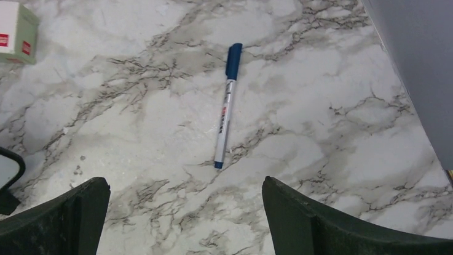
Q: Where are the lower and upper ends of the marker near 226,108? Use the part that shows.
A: 218,168 and 236,42
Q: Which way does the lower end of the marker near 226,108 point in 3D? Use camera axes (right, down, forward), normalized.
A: [-0.14, 0.99, -0.08]
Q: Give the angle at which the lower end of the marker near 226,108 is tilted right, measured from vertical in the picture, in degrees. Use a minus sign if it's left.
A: -8
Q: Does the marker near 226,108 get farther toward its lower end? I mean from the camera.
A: no
